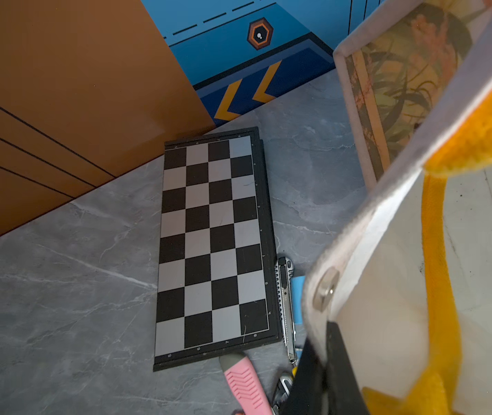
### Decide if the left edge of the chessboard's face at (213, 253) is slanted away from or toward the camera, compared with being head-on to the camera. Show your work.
Normal (right, down, forward): [-0.27, -0.36, -0.89]
Result: Away.

